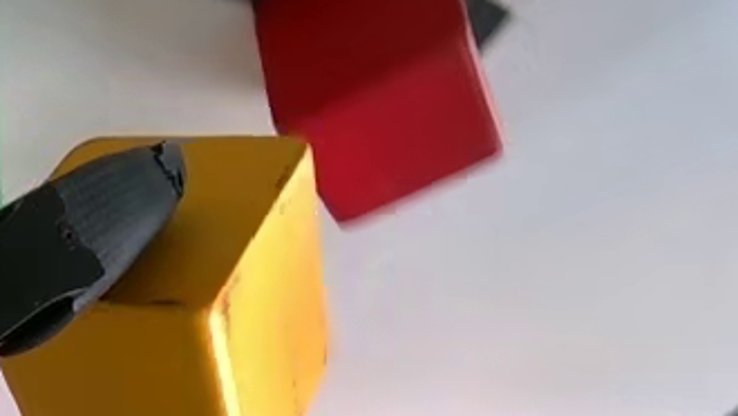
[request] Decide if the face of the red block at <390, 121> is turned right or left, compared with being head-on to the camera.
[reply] Right.
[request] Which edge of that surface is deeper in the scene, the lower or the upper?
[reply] The lower edge.
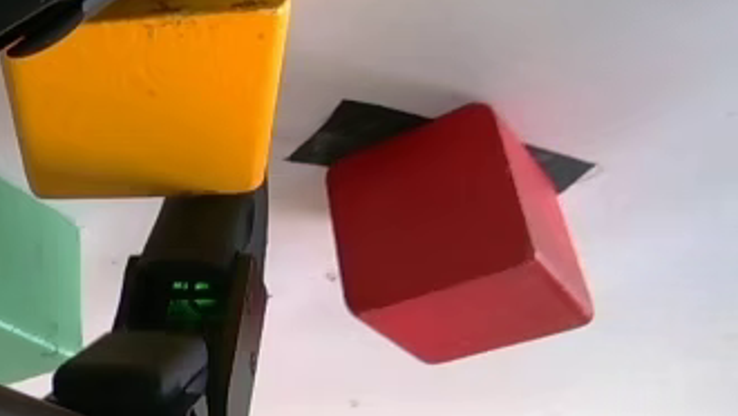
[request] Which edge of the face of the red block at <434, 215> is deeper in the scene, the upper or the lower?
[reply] The upper edge.
